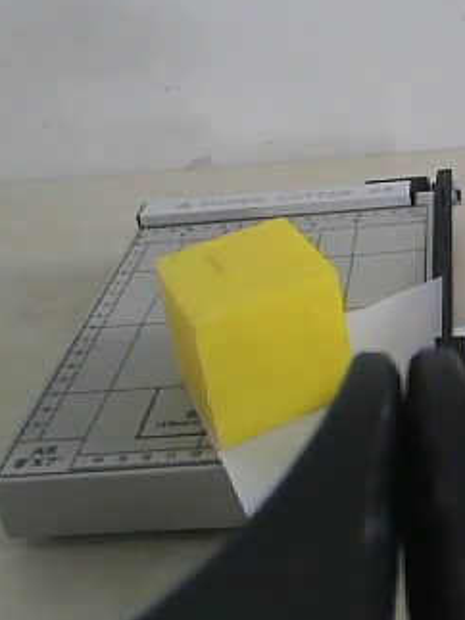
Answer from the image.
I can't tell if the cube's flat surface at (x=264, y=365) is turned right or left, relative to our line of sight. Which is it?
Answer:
right
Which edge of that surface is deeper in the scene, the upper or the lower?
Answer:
the lower edge
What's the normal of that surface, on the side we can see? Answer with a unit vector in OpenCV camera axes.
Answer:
[0.34, 0.44, -0.83]
